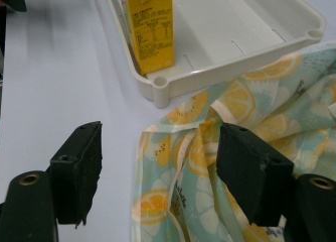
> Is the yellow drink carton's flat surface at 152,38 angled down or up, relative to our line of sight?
down
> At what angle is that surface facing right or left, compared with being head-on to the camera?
22° right
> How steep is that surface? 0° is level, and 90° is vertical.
87°
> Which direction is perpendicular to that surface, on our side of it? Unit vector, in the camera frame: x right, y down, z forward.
x=0.34, y=0.78, z=-0.52
